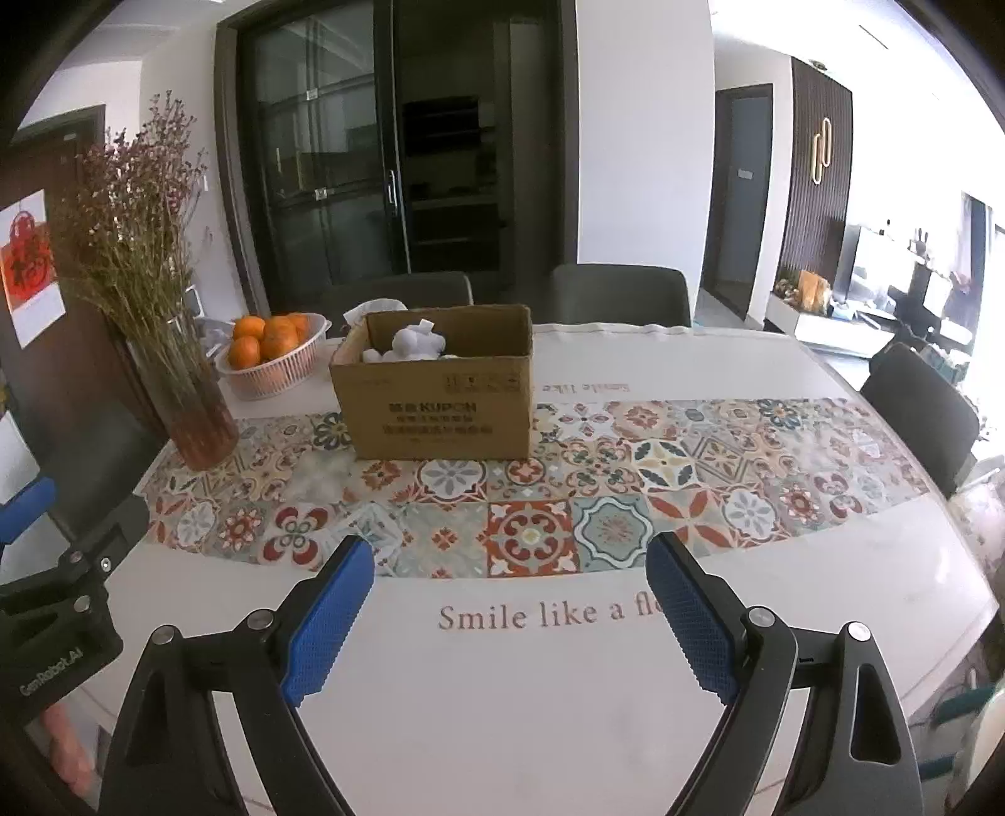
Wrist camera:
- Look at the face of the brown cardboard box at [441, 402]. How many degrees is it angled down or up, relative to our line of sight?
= Down by 37°.
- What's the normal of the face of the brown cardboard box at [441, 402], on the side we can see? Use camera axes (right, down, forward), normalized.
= (-0.03, 0.61, -0.79)
